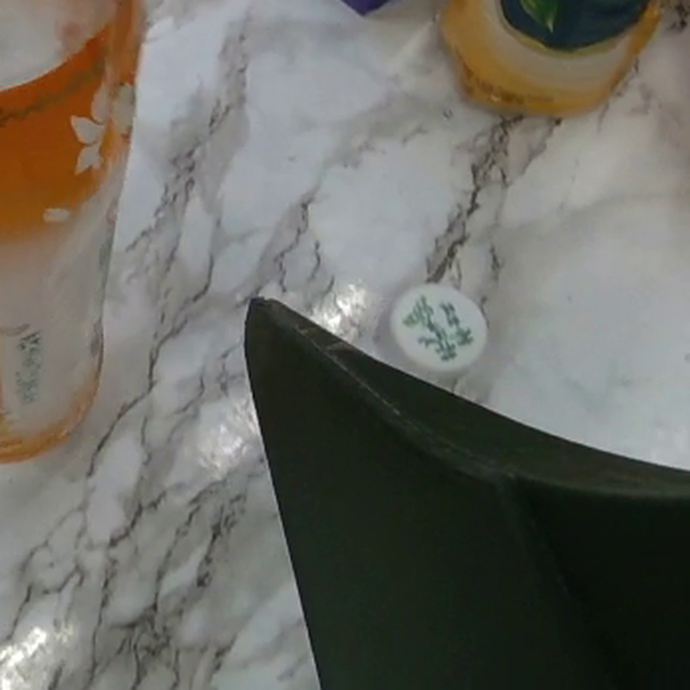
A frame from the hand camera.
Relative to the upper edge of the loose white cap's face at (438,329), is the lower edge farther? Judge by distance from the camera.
no
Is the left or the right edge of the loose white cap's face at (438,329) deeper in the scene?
the right edge
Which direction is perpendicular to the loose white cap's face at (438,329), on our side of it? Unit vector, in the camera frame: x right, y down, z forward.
x=0.18, y=-0.28, z=-0.94
